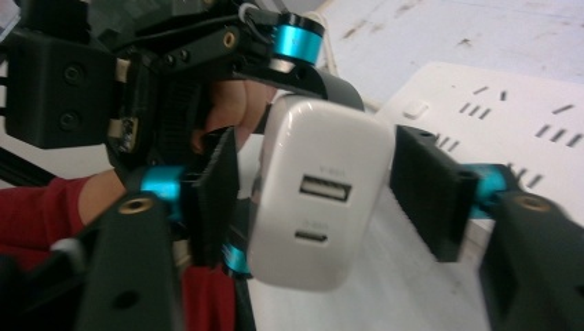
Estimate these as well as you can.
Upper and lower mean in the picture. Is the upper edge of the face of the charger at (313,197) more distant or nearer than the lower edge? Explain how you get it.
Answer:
Normal (right, down, forward): (0.05, 0.27, -0.96)
Result: Nearer.
